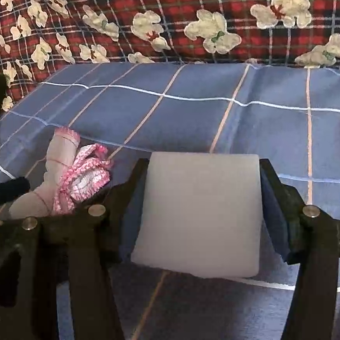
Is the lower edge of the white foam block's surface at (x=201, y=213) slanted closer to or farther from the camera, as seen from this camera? closer
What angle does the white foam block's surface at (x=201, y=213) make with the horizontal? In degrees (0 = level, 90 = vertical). 18 degrees
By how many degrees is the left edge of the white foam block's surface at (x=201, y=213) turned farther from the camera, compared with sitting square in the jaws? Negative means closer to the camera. 7
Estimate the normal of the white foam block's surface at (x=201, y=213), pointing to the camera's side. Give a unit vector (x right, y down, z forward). x=-0.23, y=-0.35, z=-0.91
